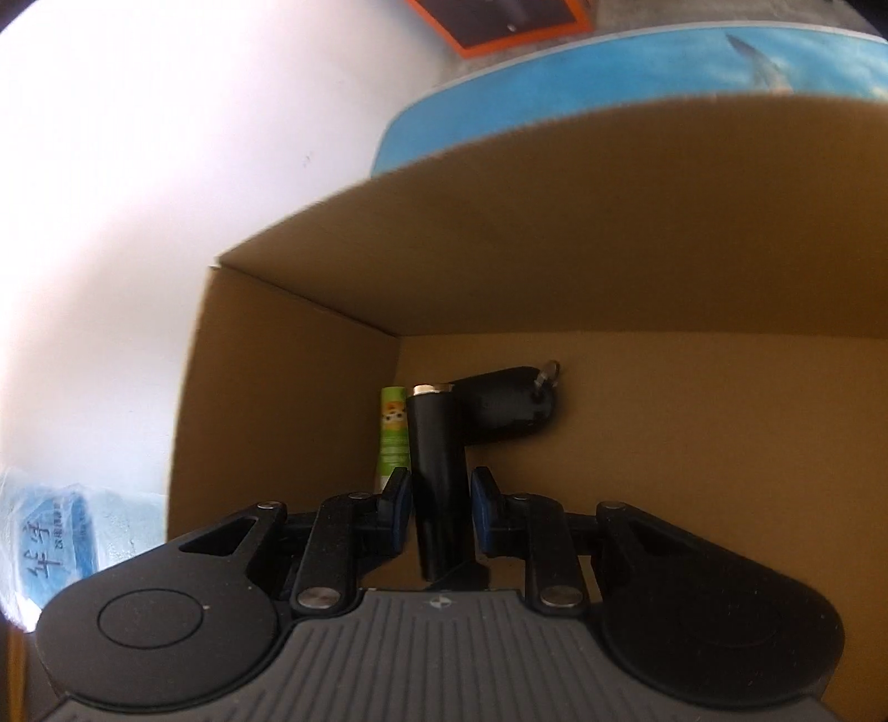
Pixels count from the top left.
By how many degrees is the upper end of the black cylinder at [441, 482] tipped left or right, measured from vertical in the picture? left by 5°
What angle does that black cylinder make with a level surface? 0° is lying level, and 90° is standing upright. 1°
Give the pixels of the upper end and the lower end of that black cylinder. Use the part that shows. [433, 384] and [450, 580]
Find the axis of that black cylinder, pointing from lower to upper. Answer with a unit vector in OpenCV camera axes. (-0.09, -0.93, 0.35)
